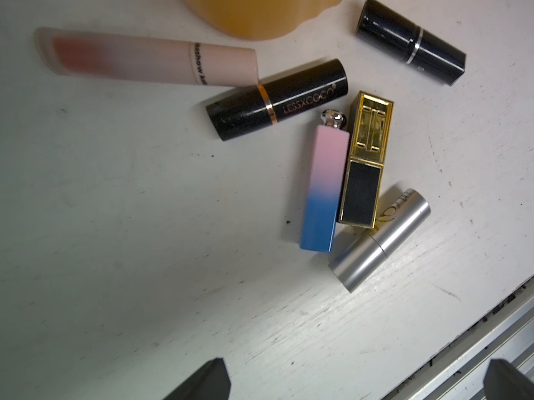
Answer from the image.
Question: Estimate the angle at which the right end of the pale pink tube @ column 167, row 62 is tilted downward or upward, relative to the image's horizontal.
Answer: 5 deg down.

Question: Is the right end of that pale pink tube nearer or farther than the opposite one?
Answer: Nearer.

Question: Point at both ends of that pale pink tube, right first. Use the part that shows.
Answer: column 257, row 69 and column 38, row 50

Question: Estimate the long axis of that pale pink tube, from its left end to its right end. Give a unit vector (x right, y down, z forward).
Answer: [0.99, -0.04, -0.12]

